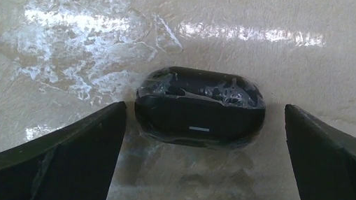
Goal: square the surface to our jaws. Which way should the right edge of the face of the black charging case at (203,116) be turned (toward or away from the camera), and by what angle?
turn it toward the camera by 3 degrees
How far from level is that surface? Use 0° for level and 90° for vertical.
6 degrees
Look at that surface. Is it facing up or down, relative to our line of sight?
down
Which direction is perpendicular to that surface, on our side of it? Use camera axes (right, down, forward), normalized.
[-0.08, 0.26, -0.96]
